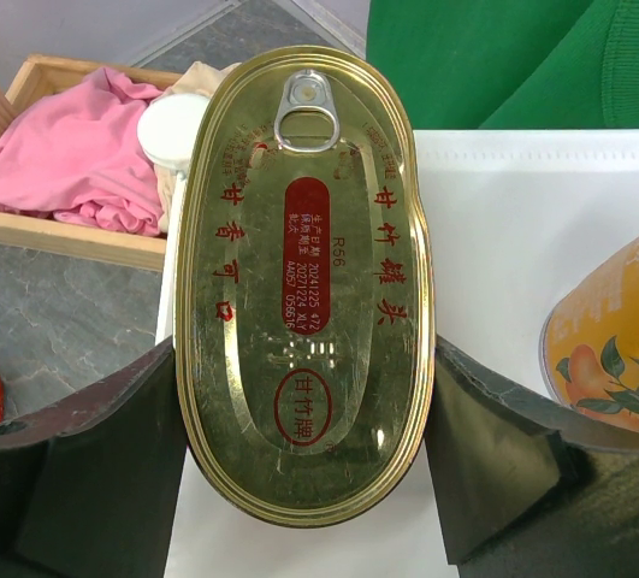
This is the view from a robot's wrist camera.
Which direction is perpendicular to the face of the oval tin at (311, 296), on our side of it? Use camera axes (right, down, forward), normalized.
(0.04, -0.35, -0.93)
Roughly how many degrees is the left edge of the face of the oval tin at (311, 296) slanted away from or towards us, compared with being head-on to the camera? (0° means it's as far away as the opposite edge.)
2 degrees towards.
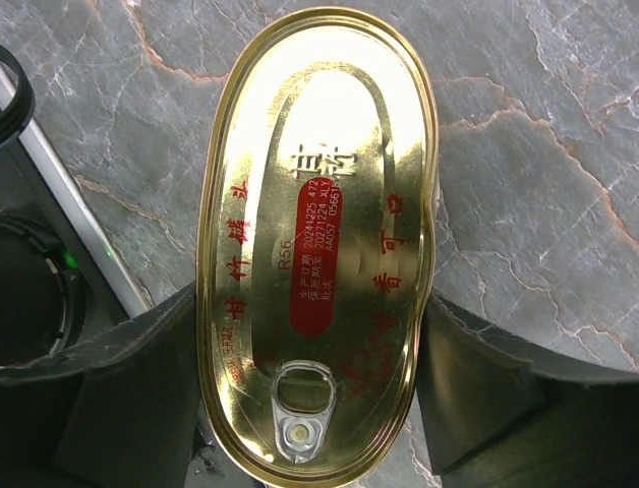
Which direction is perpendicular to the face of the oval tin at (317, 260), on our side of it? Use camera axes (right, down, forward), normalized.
(-0.06, 0.04, -1.00)
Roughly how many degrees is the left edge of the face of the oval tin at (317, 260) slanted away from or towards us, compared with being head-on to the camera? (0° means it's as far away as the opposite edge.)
3 degrees away.
